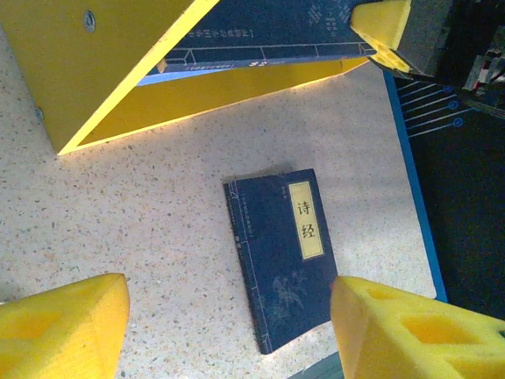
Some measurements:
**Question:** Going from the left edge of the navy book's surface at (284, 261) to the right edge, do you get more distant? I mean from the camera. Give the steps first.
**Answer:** Normal (right, down, forward): (0.57, -0.16, -0.80)
Result: Yes

